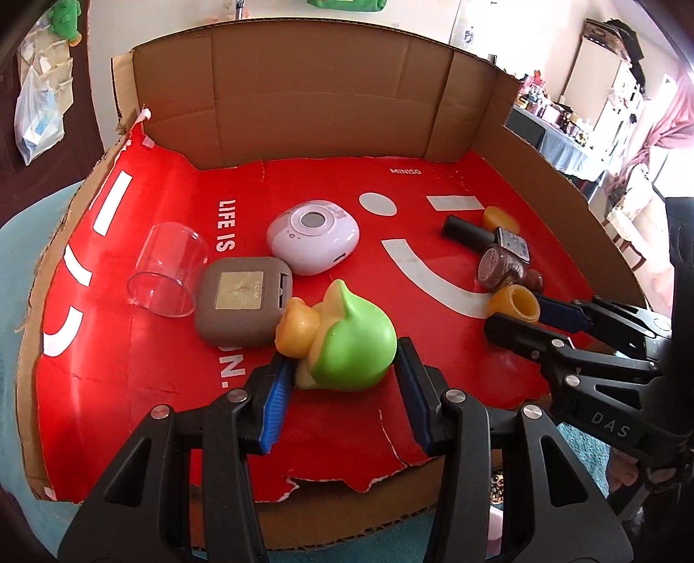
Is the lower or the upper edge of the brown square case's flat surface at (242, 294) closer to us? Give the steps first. Normal (right, down, forward): (0.07, -0.59, -0.80)
Result: lower
